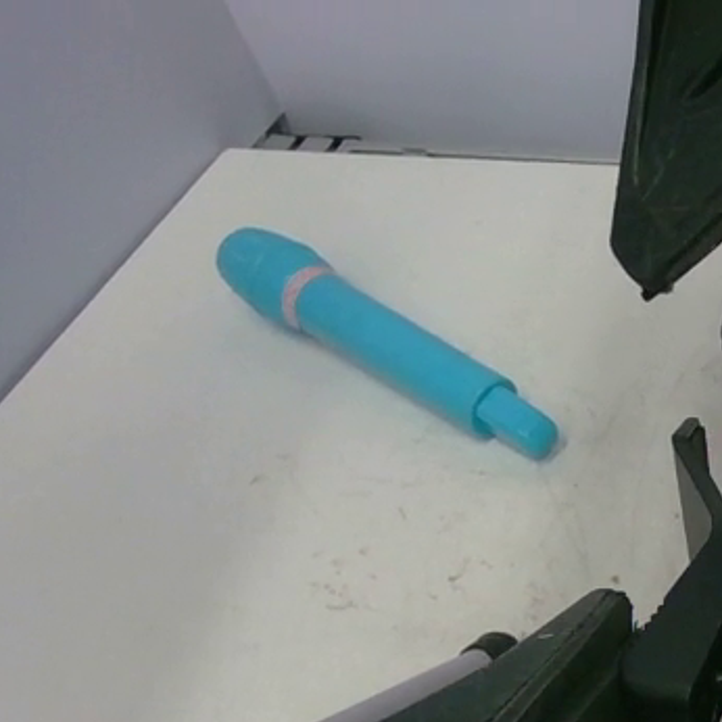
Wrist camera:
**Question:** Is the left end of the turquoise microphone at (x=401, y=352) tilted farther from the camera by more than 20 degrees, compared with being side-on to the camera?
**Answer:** yes

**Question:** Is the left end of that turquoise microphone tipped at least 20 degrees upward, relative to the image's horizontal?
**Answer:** yes

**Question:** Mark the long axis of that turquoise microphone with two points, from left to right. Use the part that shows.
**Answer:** (x=221, y=243) and (x=556, y=446)

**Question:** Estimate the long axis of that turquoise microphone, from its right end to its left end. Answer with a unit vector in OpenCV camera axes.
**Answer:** (-0.60, -0.40, 0.69)

